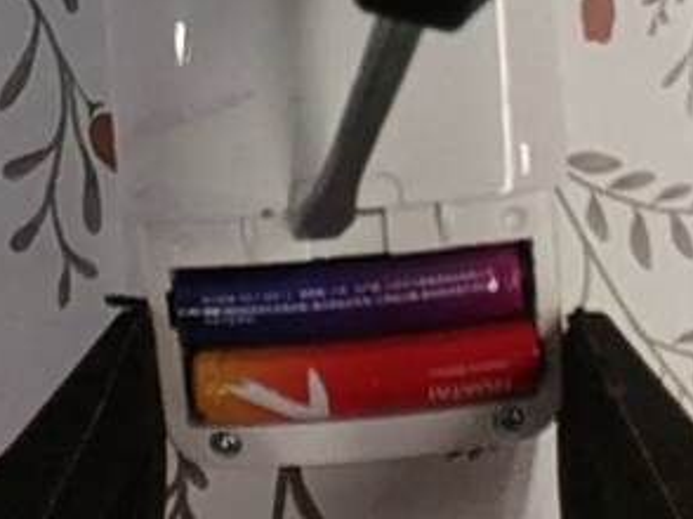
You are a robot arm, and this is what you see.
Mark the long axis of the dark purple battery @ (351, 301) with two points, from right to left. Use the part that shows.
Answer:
(529, 278) and (171, 312)
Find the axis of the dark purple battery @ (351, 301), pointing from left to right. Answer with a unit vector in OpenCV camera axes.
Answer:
x=1.00, y=-0.10, z=0.00
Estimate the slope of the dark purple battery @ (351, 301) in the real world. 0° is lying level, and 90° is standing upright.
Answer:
0 degrees
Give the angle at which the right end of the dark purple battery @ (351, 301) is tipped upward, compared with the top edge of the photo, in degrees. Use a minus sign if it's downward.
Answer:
5
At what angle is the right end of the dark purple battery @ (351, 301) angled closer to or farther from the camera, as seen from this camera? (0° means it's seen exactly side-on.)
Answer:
0 degrees
